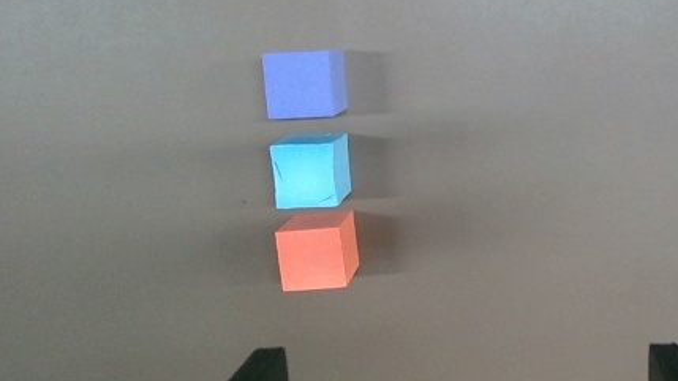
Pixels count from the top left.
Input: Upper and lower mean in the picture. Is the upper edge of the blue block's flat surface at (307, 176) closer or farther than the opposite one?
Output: Closer.
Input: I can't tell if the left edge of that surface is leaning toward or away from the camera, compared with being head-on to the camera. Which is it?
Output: Away from the camera.
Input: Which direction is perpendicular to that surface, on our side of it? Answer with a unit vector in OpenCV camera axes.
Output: x=-0.25, y=0.26, z=-0.93
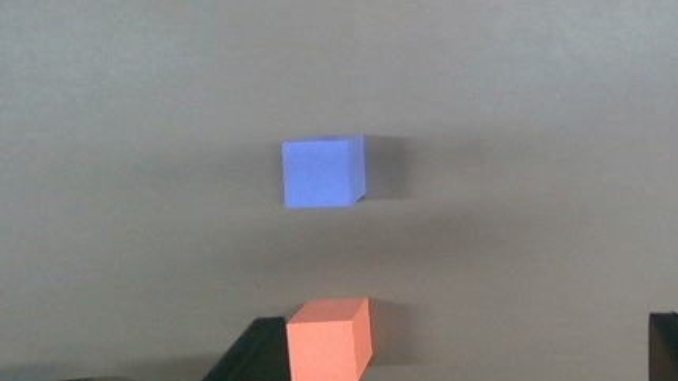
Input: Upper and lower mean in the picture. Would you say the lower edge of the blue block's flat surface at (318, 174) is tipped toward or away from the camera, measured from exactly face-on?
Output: Away from the camera.
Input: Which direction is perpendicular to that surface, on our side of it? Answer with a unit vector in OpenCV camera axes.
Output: x=-0.29, y=0.19, z=-0.94
